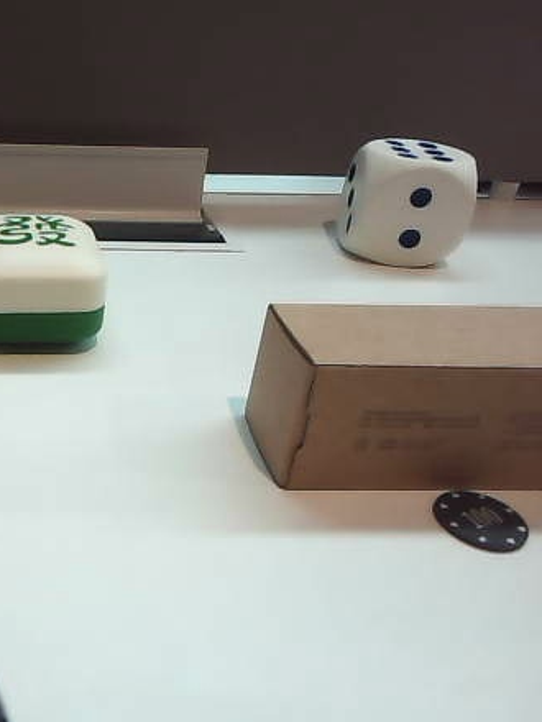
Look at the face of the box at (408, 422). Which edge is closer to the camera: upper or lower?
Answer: upper
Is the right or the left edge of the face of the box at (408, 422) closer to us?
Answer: left
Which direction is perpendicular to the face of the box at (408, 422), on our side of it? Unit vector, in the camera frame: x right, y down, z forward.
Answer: [0.30, 0.47, -0.83]
